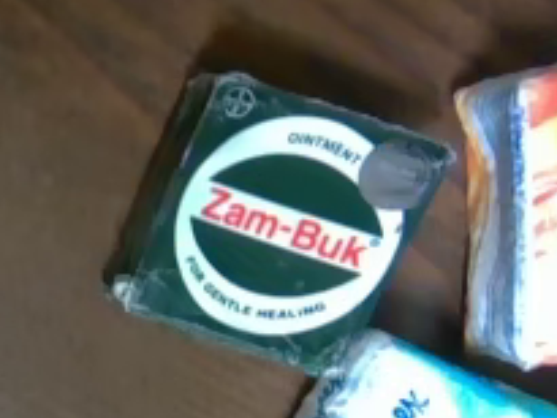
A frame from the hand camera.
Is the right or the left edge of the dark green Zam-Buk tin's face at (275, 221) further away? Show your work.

Normal (right, down, forward): (0.38, 0.01, -0.92)
Result: The right edge.

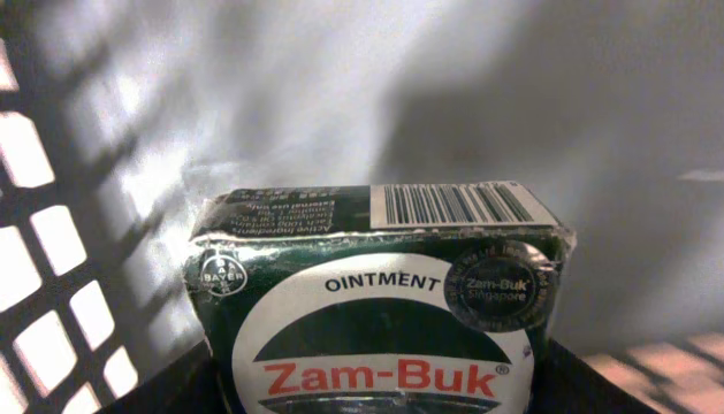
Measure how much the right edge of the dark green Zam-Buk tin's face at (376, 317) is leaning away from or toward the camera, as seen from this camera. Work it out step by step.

Normal (right, down, forward): (-0.04, 0.33, -0.94)
Result: 0°.

